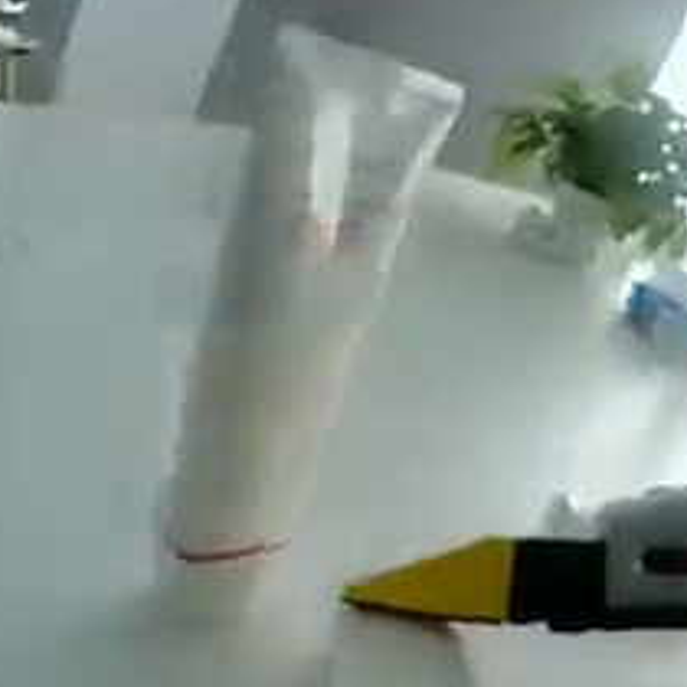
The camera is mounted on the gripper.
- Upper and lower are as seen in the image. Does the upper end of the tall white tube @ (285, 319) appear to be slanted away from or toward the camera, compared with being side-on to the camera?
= toward
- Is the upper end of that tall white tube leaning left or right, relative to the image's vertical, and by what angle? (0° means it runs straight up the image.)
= right by 18 degrees
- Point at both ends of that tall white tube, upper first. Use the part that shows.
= (383, 53) and (206, 594)
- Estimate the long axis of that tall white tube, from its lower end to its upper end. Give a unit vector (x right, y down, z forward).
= (0.32, -0.88, -0.36)
